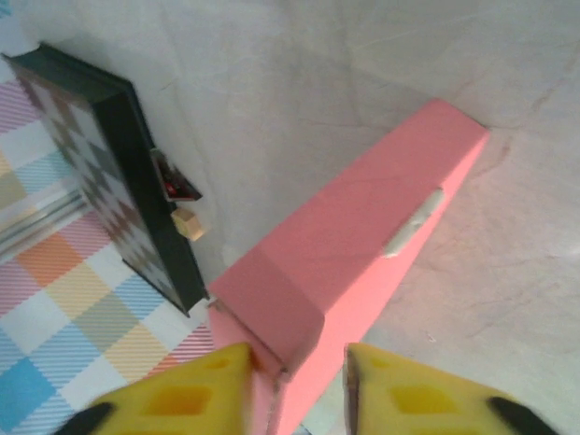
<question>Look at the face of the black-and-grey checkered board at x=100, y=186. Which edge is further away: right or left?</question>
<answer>left</answer>
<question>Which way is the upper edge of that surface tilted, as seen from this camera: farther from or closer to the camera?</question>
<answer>closer</answer>
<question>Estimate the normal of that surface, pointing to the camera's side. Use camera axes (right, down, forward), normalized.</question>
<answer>x=-0.63, y=0.57, z=-0.53</answer>
